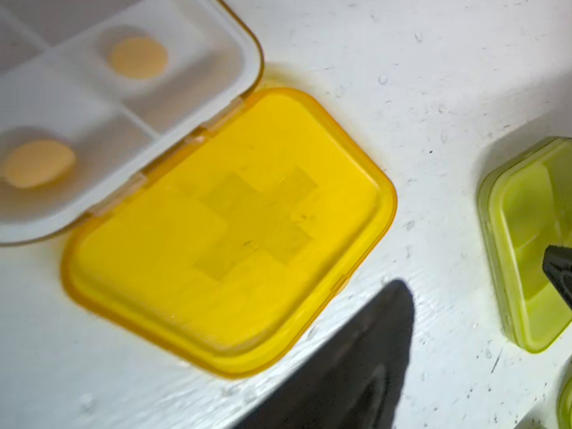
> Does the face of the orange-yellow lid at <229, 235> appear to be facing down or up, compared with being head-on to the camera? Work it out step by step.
Normal (right, down, forward): x=0.33, y=0.24, z=-0.91
Result: down
